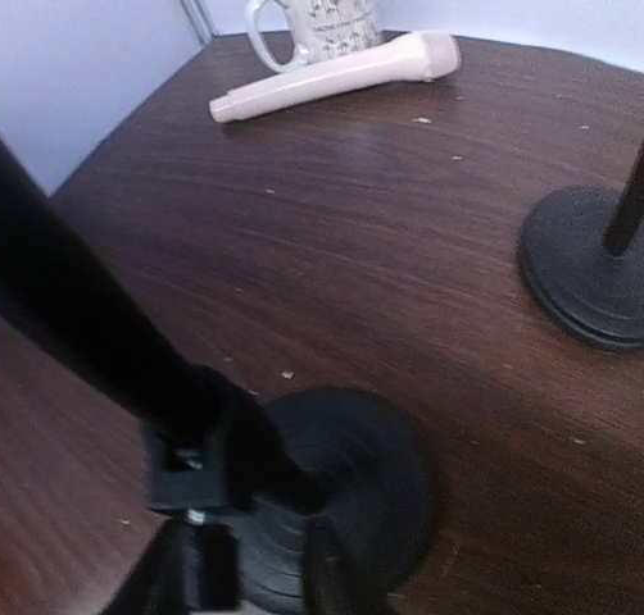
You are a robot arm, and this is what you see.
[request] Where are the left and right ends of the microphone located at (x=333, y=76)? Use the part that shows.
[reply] (x=211, y=115) and (x=459, y=48)
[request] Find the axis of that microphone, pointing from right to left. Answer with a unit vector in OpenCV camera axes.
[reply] [-0.96, 0.17, 0.20]
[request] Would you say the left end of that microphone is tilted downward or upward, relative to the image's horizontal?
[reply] Down
